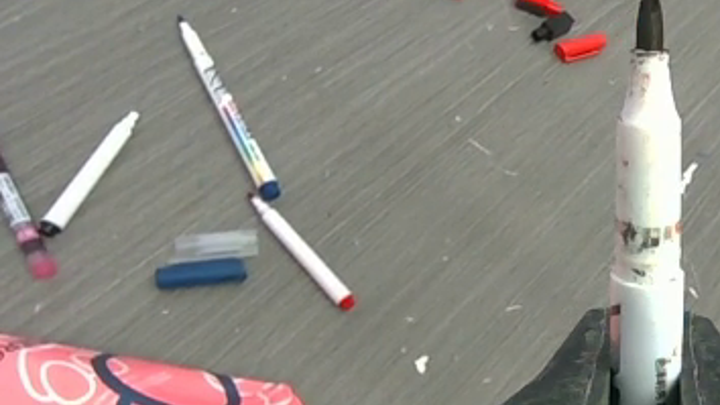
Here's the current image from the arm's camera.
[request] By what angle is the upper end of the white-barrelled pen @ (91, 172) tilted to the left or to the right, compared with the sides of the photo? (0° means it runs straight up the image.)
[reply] 37 deg to the right
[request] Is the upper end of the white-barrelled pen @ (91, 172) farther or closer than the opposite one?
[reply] Farther
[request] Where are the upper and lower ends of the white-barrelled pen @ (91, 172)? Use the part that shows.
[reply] (136, 112) and (43, 235)
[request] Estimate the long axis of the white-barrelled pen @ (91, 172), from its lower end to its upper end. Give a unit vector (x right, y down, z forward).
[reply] [0.36, -0.78, 0.52]
